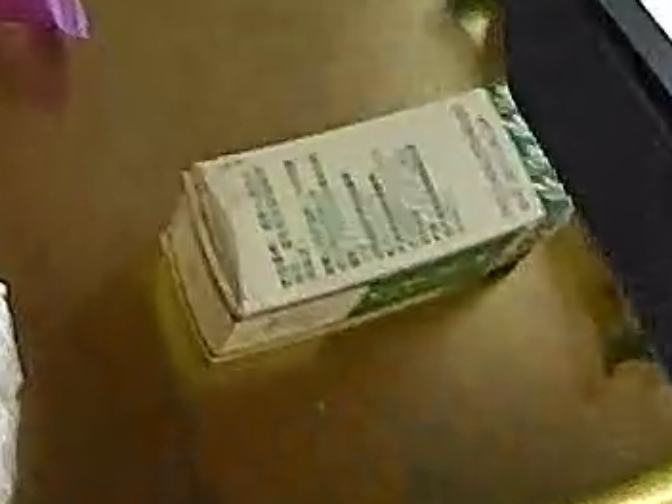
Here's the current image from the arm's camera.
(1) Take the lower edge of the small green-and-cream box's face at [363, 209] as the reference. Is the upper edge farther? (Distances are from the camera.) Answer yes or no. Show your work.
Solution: Normal (right, down, forward): x=0.26, y=-0.34, z=-0.90
Result: yes
